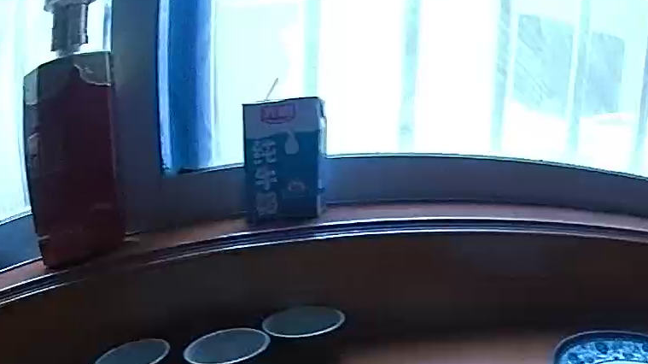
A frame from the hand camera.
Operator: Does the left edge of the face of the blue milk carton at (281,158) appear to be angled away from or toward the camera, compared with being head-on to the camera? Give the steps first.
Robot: Normal (right, down, forward): [-0.19, 0.09, -0.98]
Result: Away
